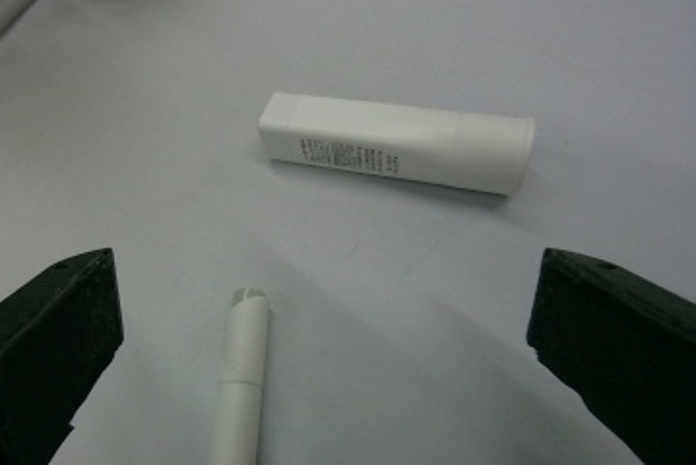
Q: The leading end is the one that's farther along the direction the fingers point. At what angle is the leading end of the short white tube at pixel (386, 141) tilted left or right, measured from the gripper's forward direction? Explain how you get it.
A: Ends: left (260, 122); right (528, 163)
Axis, right to left (right, down, forward): [-0.95, -0.23, 0.22]
Fingers: [-0.15, -0.31, 0.94]
Result: left by 65°
